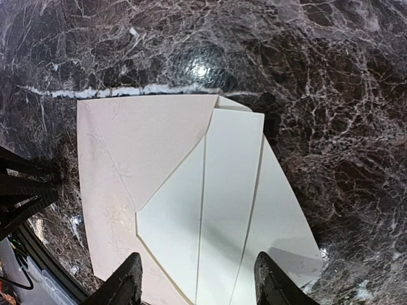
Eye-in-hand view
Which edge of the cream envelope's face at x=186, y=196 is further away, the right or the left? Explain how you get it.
Normal (right, down, forward): [-0.37, 0.12, -0.92]
Result: left
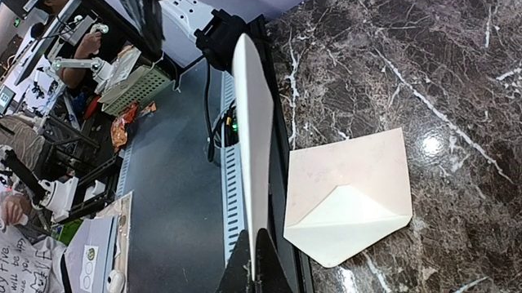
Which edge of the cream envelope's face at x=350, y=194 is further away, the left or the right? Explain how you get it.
Normal (right, down, forward): [-0.56, -0.44, -0.70]
Result: left
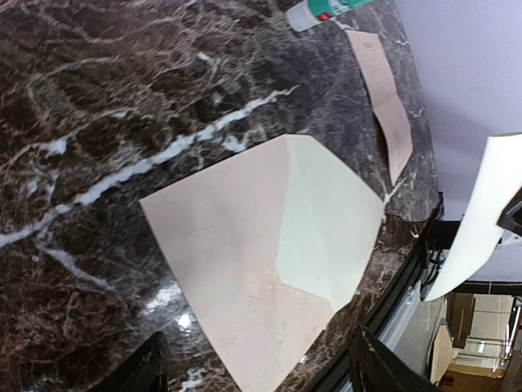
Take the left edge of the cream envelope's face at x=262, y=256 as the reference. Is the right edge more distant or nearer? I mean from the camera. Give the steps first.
Normal (right, down, forward): [0.70, -0.05, -0.71]
Result: more distant
